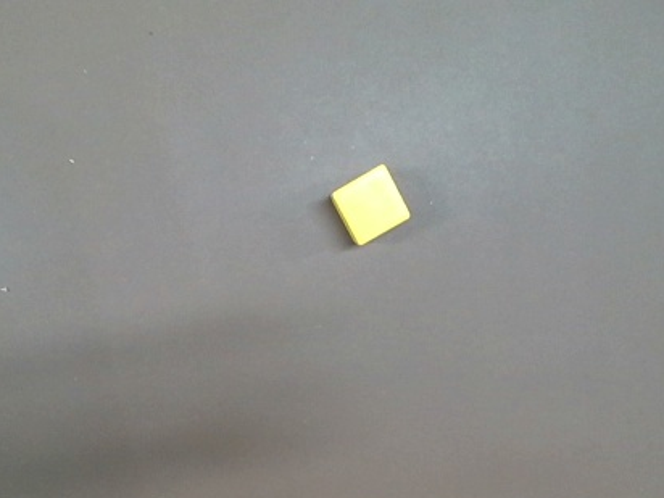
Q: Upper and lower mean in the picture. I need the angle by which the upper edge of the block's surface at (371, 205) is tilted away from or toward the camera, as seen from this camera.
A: toward the camera by 2 degrees
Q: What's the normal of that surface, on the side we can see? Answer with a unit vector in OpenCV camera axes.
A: x=-0.02, y=0.09, z=-1.00
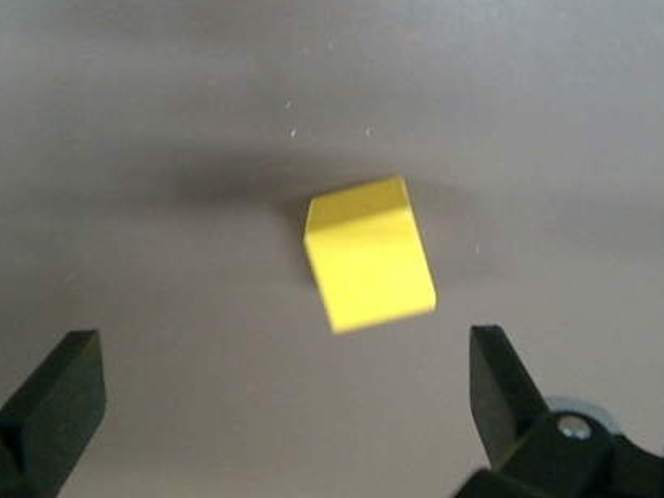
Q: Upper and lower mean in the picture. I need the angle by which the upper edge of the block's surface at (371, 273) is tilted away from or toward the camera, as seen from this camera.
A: toward the camera by 21 degrees
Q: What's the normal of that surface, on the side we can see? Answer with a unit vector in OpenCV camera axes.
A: x=-0.02, y=0.33, z=-0.94
